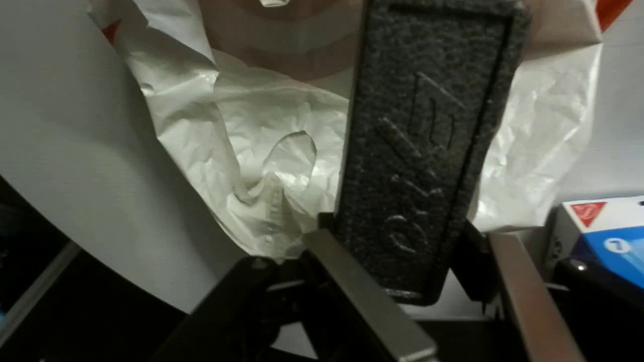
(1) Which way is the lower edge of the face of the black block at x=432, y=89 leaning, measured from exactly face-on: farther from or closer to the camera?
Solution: farther
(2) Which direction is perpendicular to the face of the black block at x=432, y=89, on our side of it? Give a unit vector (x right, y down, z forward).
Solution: (-0.09, 0.48, -0.87)
